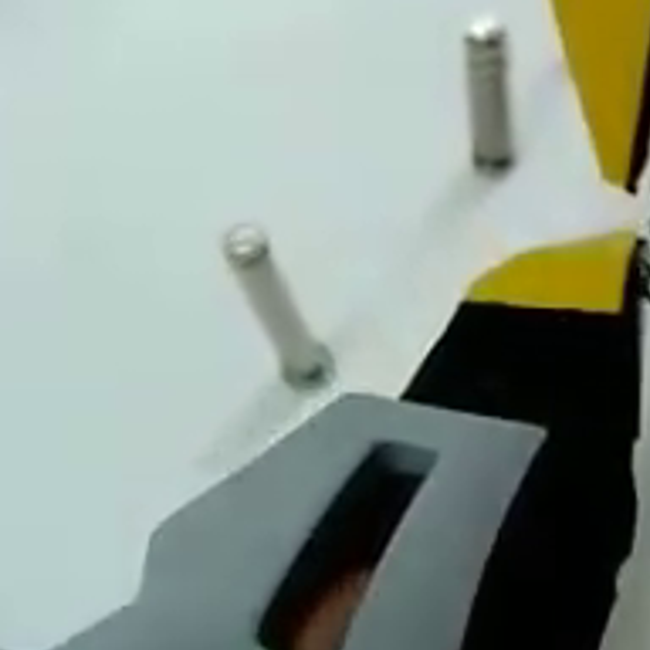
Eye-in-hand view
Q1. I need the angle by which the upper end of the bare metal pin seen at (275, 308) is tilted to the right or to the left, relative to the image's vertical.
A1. 28° left

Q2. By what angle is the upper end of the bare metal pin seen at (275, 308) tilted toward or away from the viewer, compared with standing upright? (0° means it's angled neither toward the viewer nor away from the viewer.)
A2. 1° toward

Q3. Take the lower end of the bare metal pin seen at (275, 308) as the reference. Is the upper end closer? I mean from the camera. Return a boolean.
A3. true

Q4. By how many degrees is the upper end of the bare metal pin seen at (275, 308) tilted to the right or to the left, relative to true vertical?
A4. 0°

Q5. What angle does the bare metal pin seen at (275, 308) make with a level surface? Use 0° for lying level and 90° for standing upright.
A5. 89°

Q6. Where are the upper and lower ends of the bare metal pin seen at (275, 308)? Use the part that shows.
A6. (236, 228) and (318, 385)

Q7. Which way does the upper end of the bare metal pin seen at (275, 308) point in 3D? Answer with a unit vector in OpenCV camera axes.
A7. [-0.23, -0.54, -0.81]

